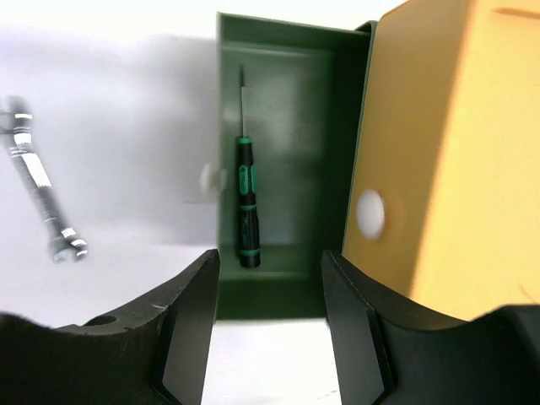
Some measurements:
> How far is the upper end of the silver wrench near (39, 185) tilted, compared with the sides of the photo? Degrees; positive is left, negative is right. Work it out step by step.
Ends: upper (0, 98); lower (73, 262)
Result: 24
